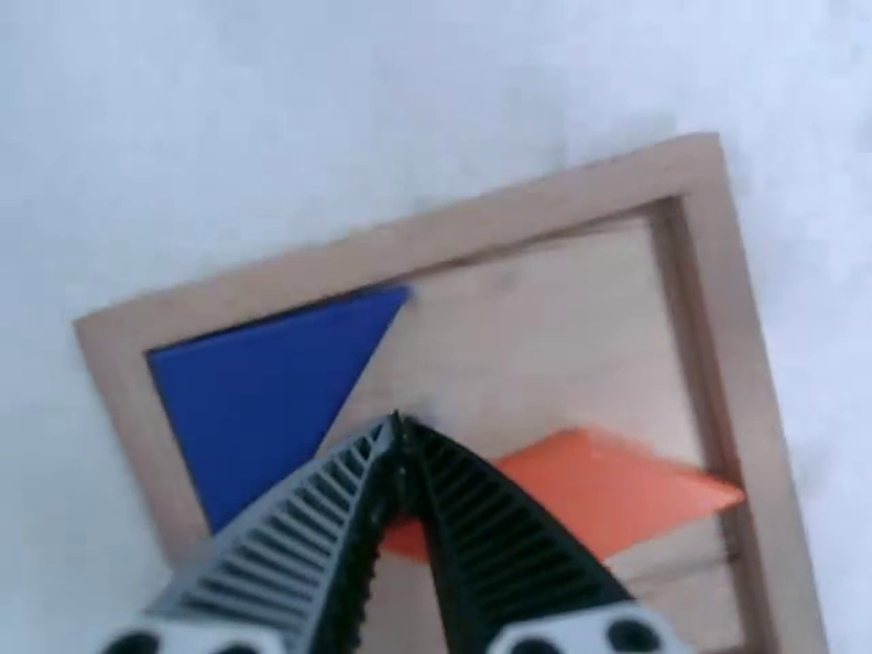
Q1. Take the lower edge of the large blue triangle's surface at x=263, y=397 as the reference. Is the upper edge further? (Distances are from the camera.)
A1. no

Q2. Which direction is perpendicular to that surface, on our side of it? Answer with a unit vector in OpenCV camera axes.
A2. [0.11, 0.29, -0.95]

